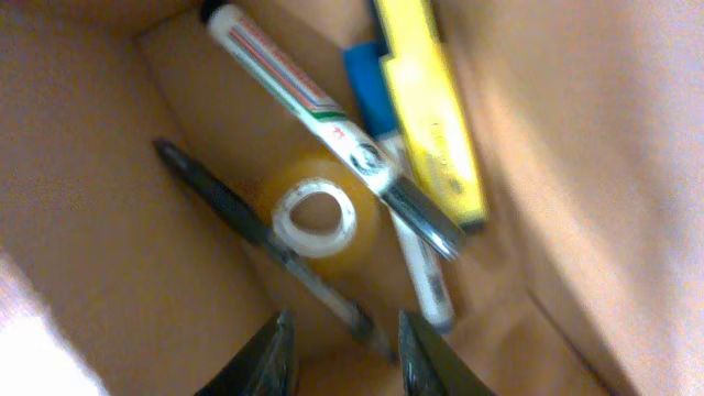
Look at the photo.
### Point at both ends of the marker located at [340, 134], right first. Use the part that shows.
[460, 251] and [205, 1]

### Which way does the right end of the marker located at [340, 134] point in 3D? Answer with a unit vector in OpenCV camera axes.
[0.71, 0.70, 0.02]

